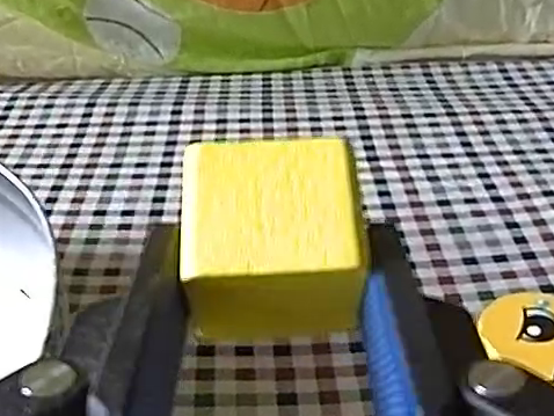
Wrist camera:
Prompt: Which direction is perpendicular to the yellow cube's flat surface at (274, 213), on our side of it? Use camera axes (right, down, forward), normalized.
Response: [0.00, -0.39, -0.92]

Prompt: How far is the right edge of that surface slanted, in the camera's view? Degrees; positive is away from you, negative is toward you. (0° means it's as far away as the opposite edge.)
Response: 0

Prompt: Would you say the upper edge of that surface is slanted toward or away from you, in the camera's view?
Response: away

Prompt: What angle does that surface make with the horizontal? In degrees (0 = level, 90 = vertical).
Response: 34°

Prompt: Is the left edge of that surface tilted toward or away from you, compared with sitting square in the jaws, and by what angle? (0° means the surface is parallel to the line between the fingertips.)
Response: 1° away

